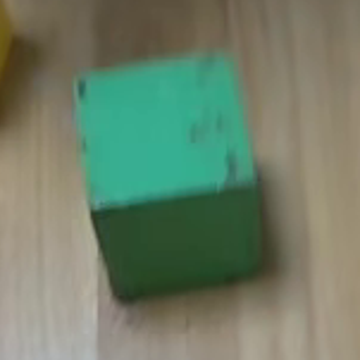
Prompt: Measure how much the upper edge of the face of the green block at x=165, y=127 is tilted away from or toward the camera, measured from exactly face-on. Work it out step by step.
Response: Normal (right, down, forward): (-0.05, -0.65, -0.76)
Result: 43 degrees away

